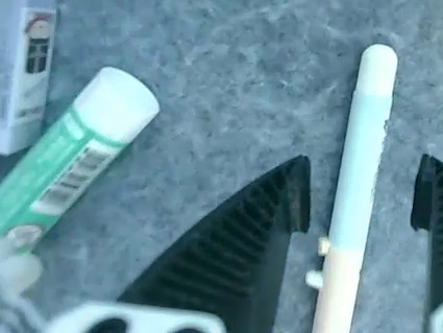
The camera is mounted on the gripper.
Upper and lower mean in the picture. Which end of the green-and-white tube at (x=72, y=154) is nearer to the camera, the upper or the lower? upper
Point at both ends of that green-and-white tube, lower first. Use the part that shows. (x=0, y=240) and (x=136, y=79)
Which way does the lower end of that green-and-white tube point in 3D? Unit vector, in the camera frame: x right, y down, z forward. x=-0.61, y=0.69, z=0.39
